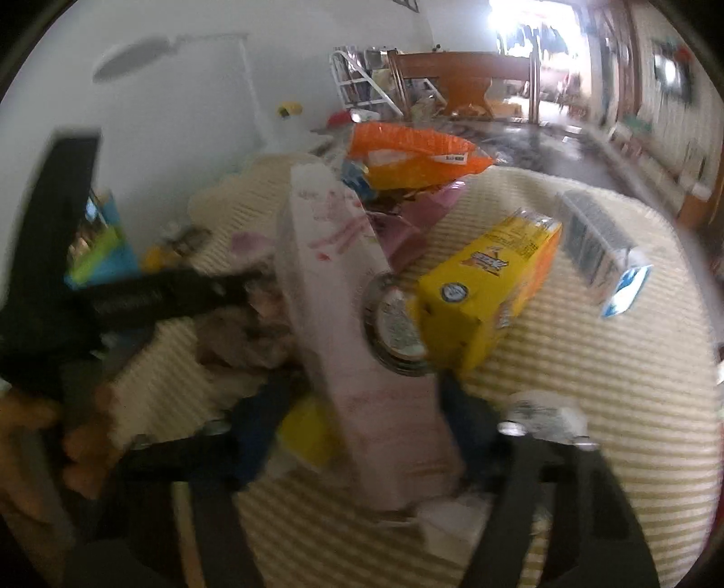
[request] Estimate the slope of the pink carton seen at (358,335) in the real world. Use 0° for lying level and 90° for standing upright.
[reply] 31°
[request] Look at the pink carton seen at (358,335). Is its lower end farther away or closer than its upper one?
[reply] closer
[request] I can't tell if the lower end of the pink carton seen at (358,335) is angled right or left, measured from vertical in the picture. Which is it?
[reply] right
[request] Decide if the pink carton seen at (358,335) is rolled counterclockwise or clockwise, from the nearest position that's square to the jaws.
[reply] counterclockwise
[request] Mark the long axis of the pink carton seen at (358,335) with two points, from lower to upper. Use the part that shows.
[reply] (422,504) and (298,164)
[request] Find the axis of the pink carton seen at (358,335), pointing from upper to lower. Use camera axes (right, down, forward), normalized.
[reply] [0.34, 0.91, -0.23]
